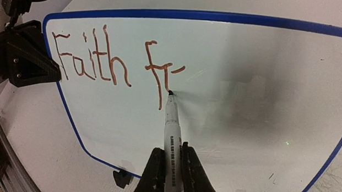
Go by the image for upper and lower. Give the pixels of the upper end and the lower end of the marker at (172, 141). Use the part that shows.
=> (171, 91) and (174, 191)
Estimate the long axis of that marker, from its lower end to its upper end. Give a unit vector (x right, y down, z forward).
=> (-0.01, -0.53, 0.85)
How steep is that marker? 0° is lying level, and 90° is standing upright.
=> 33°
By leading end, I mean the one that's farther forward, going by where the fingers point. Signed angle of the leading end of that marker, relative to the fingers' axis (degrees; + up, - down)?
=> -5
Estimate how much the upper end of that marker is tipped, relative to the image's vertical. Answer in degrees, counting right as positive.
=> -2
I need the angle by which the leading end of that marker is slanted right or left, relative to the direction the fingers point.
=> 1° left
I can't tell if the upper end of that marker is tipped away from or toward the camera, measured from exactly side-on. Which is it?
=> away
